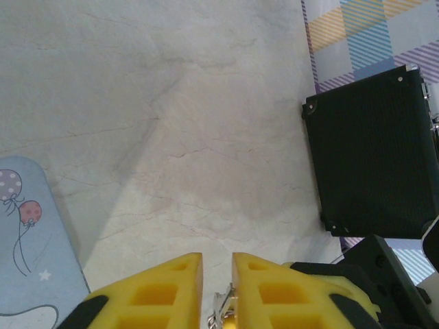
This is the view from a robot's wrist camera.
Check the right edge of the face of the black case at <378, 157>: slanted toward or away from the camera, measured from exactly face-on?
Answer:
toward
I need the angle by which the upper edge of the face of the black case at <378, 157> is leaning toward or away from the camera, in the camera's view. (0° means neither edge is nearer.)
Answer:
toward by 5 degrees
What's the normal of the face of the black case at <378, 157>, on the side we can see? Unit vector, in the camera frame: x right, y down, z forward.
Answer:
x=-0.70, y=0.10, z=-0.70
